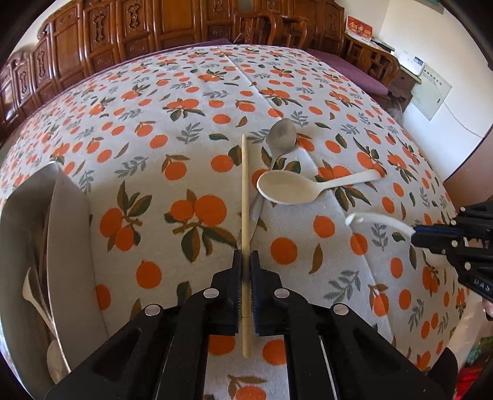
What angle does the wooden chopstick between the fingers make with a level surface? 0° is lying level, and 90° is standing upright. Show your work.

Ends: lower [247, 357]; upper [244, 134]
Axis, upper to lower (right, down, forward): [0.01, 0.87, -0.50]
Up: [0.09, -0.51, -0.86]
Result: 1 degree

